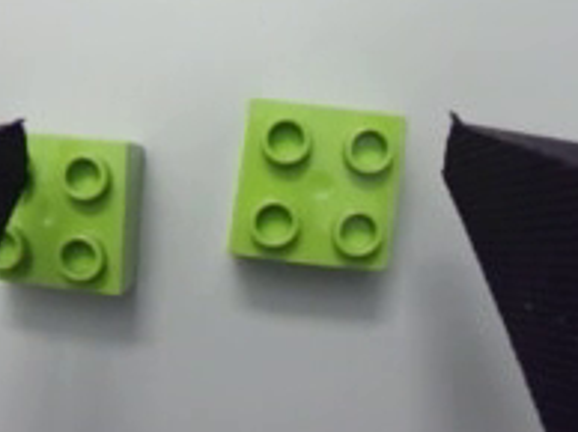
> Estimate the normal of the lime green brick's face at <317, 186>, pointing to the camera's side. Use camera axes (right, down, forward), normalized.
[0.05, 0.10, -0.99]
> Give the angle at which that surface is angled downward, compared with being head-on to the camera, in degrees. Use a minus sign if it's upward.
3
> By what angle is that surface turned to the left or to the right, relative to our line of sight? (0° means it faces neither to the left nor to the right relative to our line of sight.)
Right by 5 degrees.
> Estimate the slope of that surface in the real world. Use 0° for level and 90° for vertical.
2 degrees.
